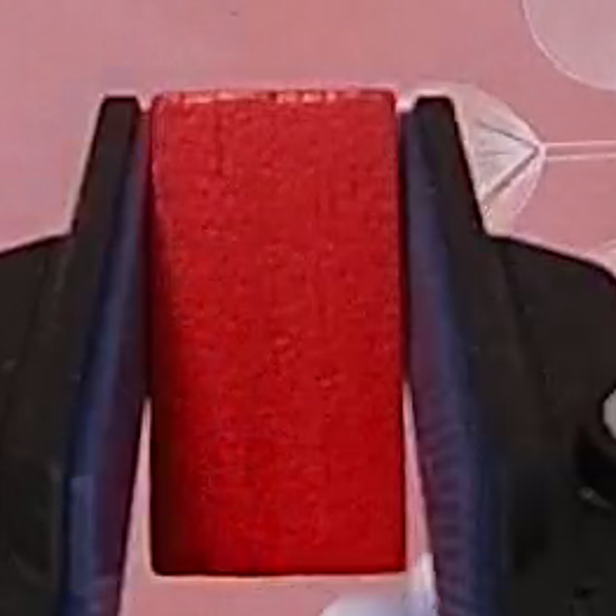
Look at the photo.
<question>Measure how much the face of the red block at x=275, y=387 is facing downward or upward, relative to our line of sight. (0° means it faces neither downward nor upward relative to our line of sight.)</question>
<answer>13 degrees downward</answer>
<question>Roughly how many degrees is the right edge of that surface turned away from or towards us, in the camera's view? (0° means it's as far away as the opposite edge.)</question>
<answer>1 degree away from us</answer>
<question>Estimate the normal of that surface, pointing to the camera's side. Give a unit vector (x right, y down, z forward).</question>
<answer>x=0.04, y=0.17, z=-0.98</answer>
